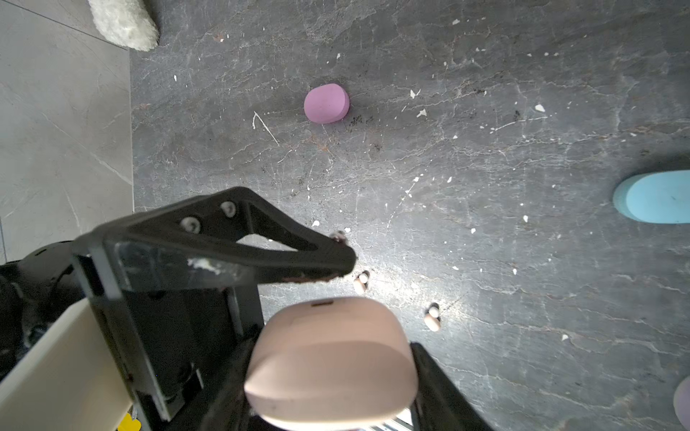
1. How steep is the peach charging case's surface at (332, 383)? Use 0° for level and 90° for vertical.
23 deg.
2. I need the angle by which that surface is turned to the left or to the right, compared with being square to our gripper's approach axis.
To the left by 1 deg.
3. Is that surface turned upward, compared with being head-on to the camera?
No.
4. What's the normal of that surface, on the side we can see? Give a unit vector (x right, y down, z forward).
(0.03, 0.08, -1.00)
